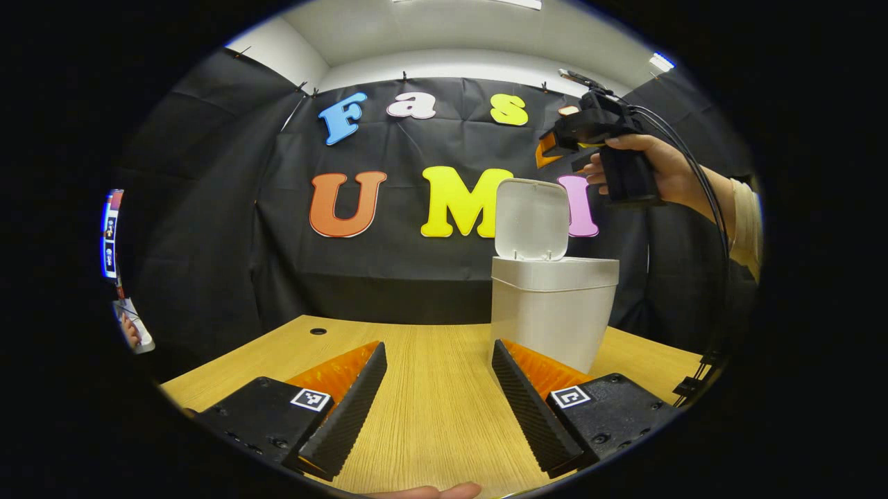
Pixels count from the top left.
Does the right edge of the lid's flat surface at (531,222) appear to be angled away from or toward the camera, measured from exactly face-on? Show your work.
Normal (right, down, forward): x=0.10, y=0.07, z=-0.99
Result: away

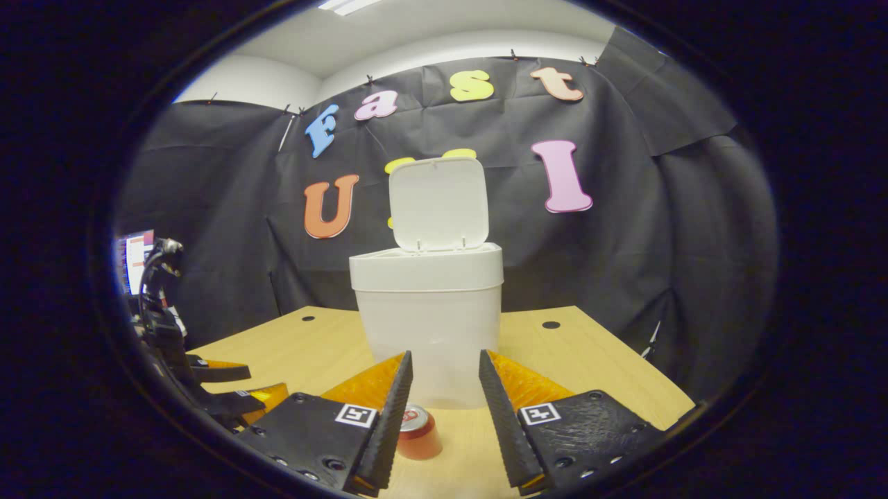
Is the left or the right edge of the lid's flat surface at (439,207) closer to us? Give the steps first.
Normal (right, down, forward): x=-0.23, y=0.12, z=-0.97
Result: right

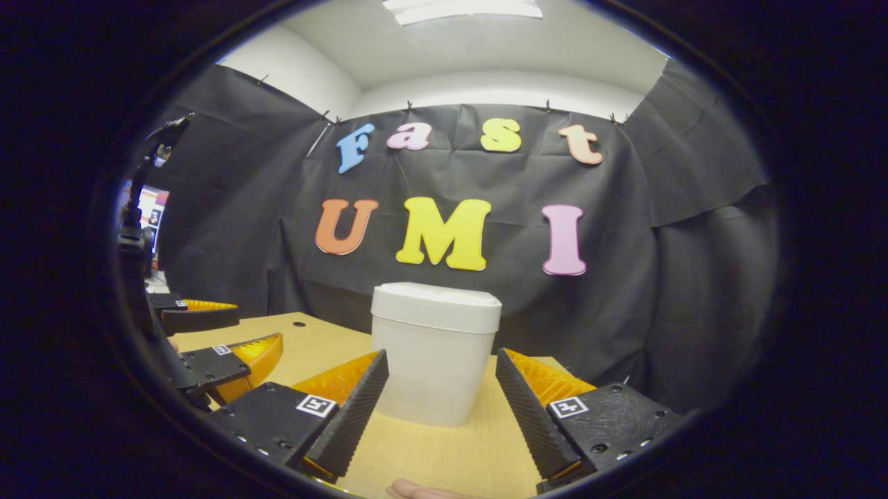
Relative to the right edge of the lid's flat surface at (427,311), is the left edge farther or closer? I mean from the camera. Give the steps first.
Normal (right, down, forward): x=-0.10, y=-0.13, z=-0.99
Result: farther

